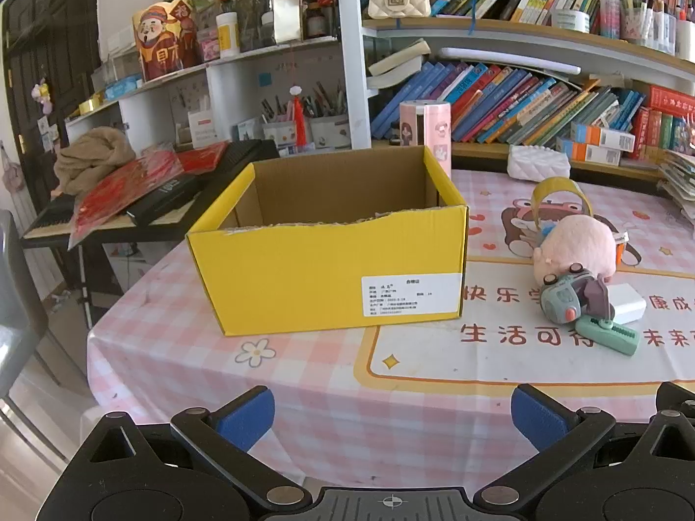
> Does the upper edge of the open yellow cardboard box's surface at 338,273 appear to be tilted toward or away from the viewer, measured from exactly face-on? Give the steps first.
Normal (right, down, forward): x=-0.02, y=0.51, z=-0.86
Result: Toward.
